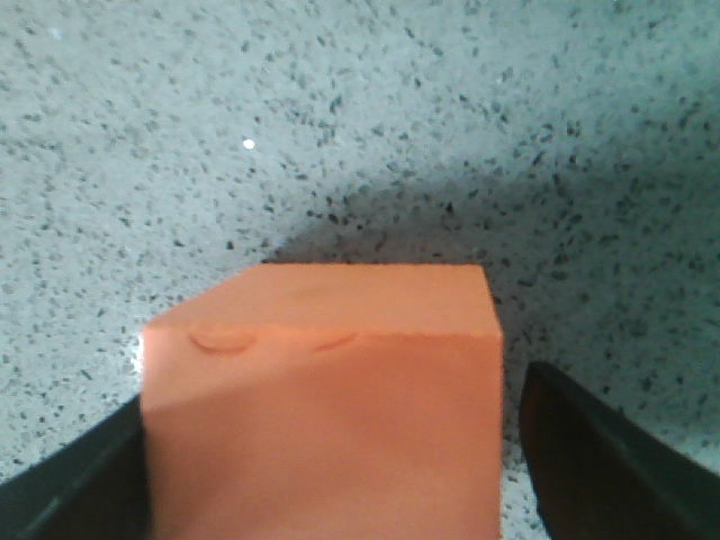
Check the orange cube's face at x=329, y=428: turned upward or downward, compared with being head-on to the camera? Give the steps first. Normal (right, down, forward): [-0.13, 0.12, -0.98]
Result: Down
